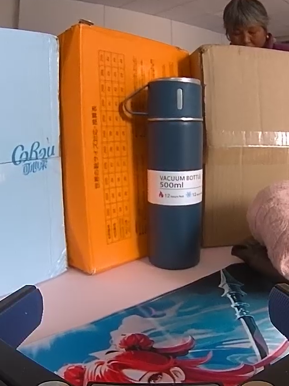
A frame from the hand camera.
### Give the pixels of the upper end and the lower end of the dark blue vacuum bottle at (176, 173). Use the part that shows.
(176, 77) and (175, 269)

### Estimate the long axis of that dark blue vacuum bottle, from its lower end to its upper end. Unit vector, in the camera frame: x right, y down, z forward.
[-0.01, -0.98, -0.18]

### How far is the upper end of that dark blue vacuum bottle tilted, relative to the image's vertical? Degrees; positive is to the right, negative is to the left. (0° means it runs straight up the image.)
0

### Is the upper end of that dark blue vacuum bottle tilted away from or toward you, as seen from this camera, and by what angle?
toward me by 8°

